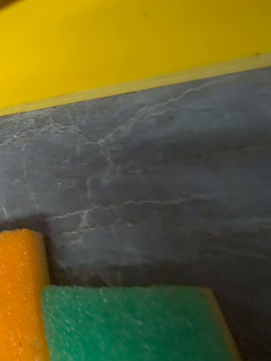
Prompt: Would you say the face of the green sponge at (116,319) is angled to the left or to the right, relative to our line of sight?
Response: left

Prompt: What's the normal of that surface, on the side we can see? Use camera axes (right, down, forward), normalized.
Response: [-0.18, -0.26, -0.95]

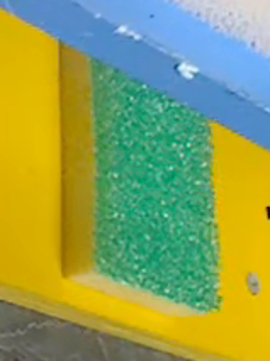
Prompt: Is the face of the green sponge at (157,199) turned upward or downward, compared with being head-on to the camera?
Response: up

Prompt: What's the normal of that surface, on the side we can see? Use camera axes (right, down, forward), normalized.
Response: [0.78, -0.25, -0.57]

